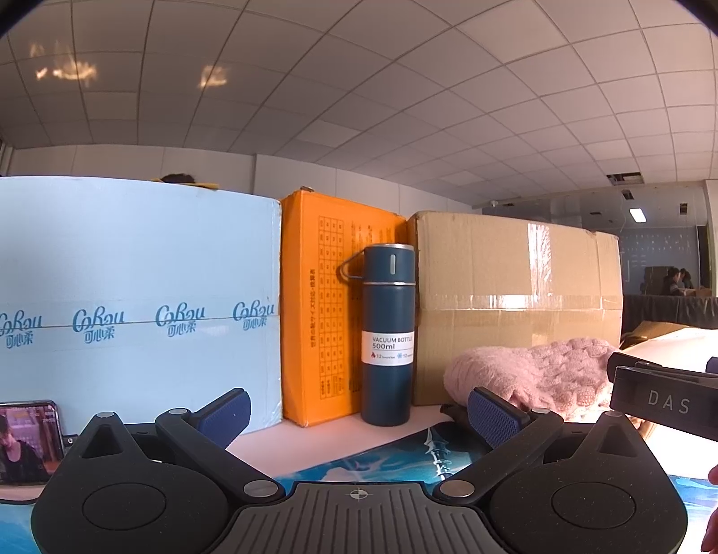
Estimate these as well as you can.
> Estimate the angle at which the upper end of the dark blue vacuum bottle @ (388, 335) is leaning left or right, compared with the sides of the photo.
2 degrees right
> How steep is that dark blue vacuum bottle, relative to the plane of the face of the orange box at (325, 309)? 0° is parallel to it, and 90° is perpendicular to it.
2 degrees
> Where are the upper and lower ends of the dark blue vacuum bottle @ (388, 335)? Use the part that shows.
(391, 243) and (385, 425)
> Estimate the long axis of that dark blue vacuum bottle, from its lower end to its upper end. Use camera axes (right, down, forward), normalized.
x=0.02, y=-1.00, z=0.04
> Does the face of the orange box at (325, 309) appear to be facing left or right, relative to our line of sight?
right
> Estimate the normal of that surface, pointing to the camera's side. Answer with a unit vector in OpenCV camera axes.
x=0.67, y=-0.06, z=-0.74
